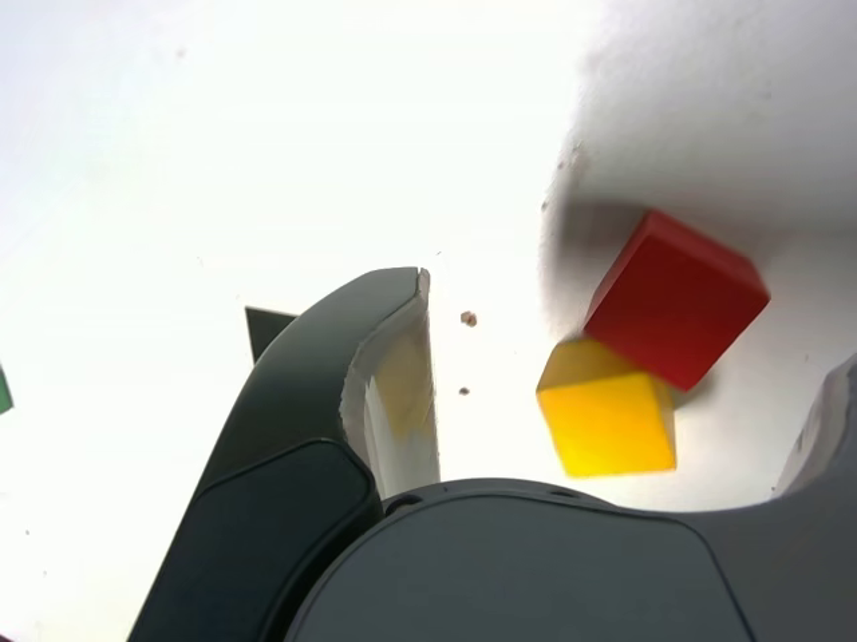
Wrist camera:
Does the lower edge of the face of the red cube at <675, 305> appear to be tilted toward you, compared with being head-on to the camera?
no
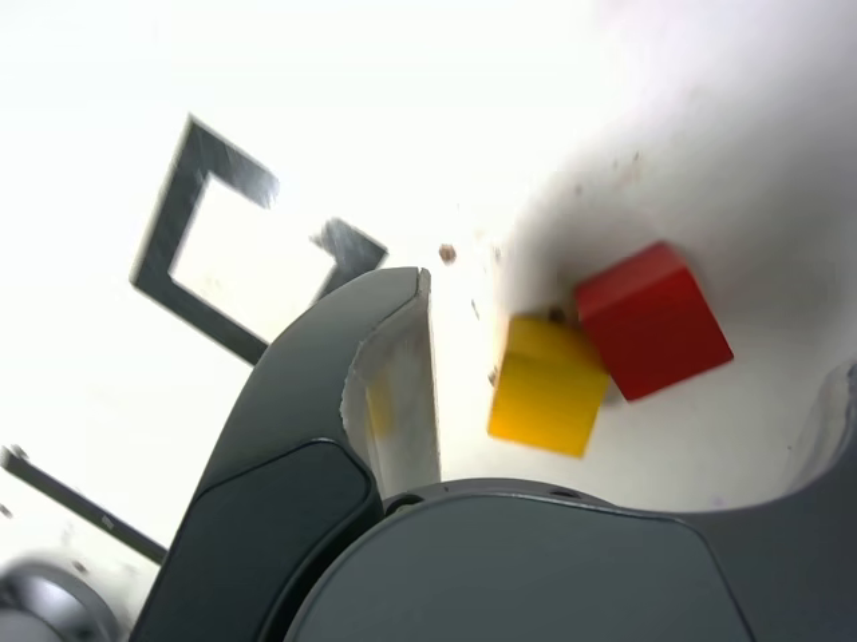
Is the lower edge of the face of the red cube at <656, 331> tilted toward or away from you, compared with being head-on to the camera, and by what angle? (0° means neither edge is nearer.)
away by 25°
